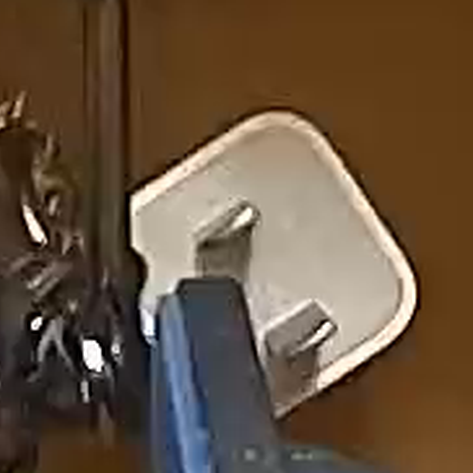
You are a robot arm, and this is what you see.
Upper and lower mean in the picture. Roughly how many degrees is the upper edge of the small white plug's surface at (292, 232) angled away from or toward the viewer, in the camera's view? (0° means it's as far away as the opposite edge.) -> Toward by 4°.
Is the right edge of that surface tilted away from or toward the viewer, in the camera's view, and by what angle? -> Away by 2°.
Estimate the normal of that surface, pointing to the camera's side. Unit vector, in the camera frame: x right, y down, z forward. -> (0.00, 0.08, -1.00)
